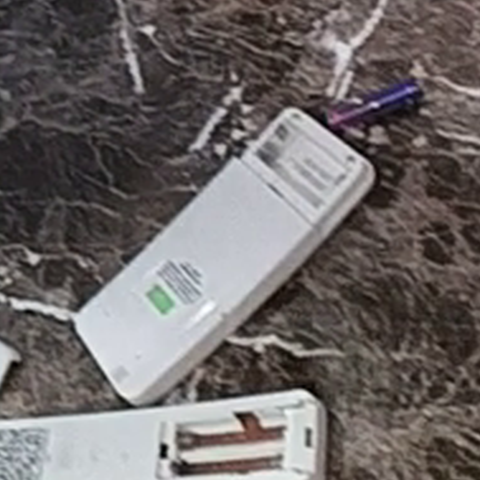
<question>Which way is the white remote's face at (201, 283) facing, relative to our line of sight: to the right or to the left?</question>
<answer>left</answer>
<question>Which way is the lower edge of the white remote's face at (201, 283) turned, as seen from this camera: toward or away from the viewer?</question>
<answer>toward</answer>
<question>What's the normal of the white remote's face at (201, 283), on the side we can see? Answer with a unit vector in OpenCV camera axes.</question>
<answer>(-0.37, -0.44, -0.82)</answer>
